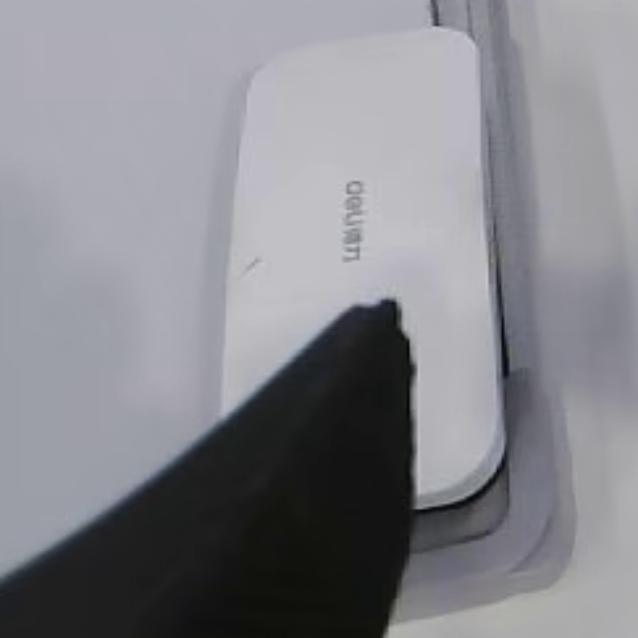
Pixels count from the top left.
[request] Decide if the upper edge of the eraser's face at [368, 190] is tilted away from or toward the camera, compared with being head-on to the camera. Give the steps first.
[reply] Normal (right, down, forward): (-0.29, -0.52, -0.81)
Result: Away
